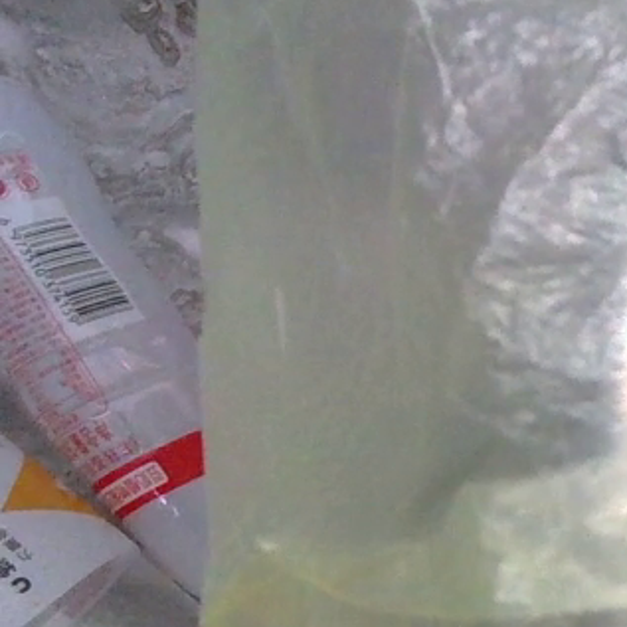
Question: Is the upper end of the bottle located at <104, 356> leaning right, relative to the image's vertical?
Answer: Nope

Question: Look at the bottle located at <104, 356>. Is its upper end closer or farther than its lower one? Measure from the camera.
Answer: Farther

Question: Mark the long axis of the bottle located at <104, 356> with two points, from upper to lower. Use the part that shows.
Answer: <2, 78> and <192, 595>

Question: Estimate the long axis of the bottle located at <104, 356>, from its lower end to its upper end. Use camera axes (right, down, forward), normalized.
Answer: (-0.29, -0.94, 0.19)

